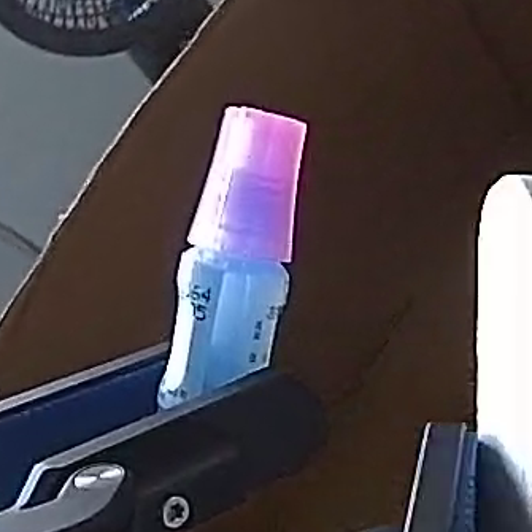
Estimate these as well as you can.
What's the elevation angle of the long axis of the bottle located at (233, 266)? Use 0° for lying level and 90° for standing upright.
17°
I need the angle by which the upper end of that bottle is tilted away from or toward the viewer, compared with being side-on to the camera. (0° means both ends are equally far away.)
2° away from the viewer
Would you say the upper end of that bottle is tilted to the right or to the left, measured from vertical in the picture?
to the right
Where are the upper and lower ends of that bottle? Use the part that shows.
(270, 111) and (200, 421)
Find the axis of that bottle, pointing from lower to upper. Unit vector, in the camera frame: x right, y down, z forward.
x=0.22, y=-0.97, z=0.03
